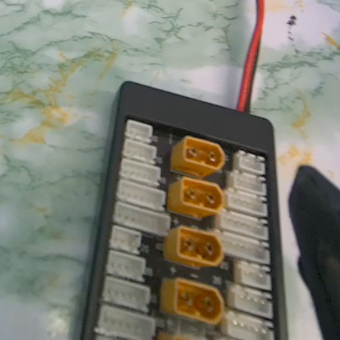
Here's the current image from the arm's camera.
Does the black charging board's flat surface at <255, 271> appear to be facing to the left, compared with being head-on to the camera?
no
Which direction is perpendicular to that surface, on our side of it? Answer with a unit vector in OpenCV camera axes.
[0.34, -0.19, -0.92]
